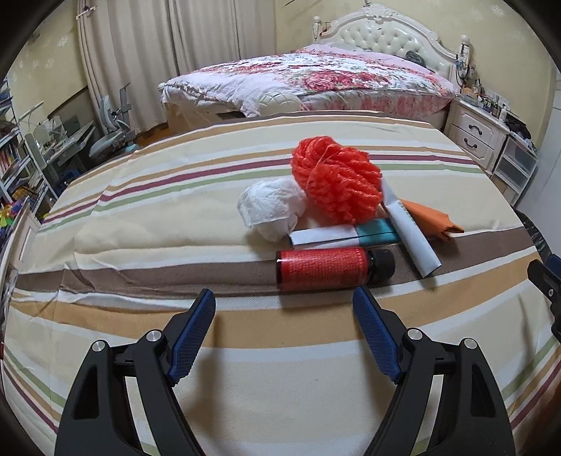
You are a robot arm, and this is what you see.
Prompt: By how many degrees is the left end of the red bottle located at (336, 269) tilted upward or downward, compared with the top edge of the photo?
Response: 4° down

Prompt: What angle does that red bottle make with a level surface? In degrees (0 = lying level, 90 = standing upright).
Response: 3°

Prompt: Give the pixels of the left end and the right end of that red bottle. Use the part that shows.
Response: (276, 272) and (395, 264)

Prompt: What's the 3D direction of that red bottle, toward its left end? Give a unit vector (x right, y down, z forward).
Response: (-1.00, 0.03, 0.01)

